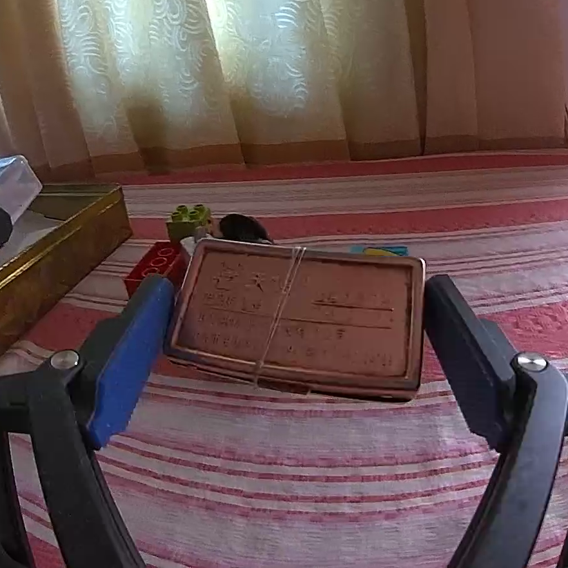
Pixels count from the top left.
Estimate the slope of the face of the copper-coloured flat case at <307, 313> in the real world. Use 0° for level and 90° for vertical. 32 deg
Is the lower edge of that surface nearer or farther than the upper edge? Nearer
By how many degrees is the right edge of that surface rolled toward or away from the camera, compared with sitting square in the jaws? 7 deg toward the camera
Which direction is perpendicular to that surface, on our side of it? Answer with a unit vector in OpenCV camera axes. [-0.14, -0.41, -0.90]
